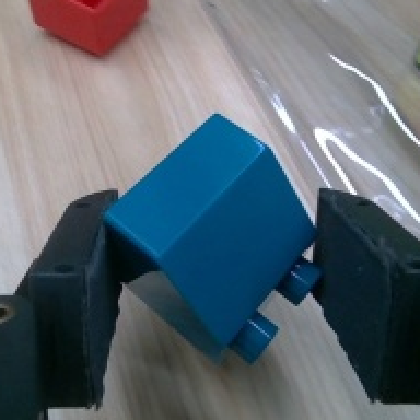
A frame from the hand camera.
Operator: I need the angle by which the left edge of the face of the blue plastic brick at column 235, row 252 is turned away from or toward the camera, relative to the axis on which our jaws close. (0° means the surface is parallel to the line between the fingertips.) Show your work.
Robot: Normal (right, down, forward): (0.56, 0.13, -0.82)
Line between the fingertips: (1.00, 0.00, 0.08)
Result: 30° toward
